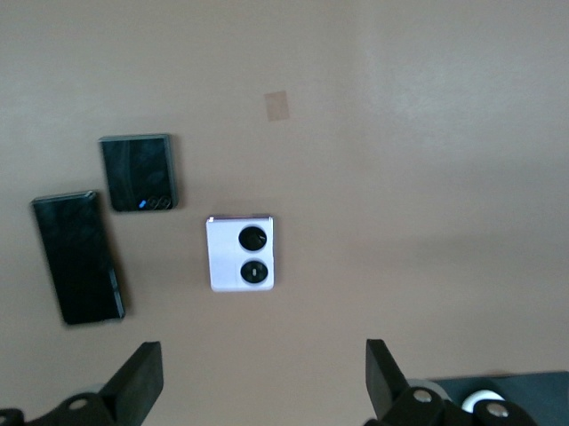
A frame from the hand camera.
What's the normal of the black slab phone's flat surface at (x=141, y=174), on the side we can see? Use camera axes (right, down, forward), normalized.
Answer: (0.01, 0.21, -0.98)
